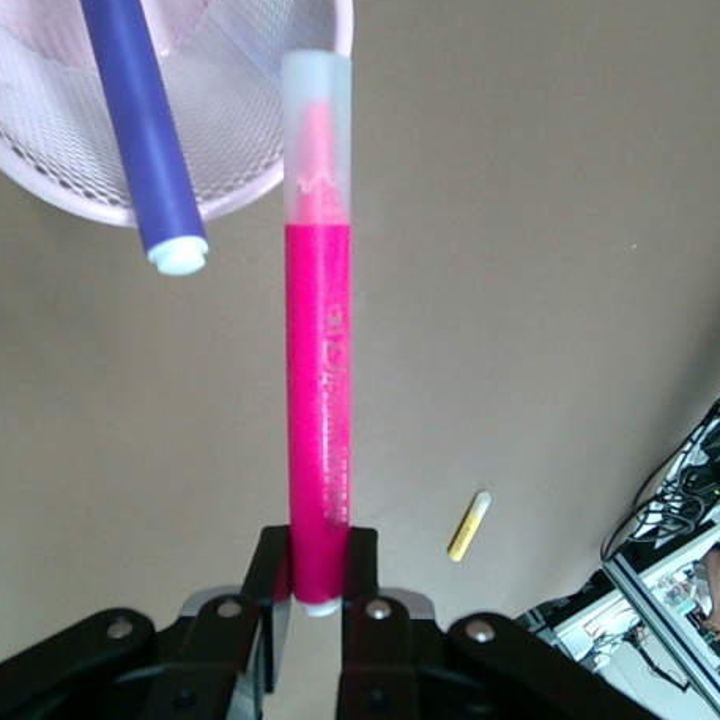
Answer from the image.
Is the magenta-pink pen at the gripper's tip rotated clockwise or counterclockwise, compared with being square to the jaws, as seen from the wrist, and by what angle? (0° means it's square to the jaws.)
clockwise by 1 degree
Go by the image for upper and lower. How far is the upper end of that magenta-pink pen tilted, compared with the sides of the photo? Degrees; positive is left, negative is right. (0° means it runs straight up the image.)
0
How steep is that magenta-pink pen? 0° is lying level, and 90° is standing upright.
31 degrees
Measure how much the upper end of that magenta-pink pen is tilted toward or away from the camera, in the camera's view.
toward the camera by 12 degrees
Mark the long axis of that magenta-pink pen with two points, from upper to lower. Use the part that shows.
(316, 51) and (320, 615)
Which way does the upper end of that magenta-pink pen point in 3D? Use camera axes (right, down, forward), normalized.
[0.01, -0.98, -0.21]
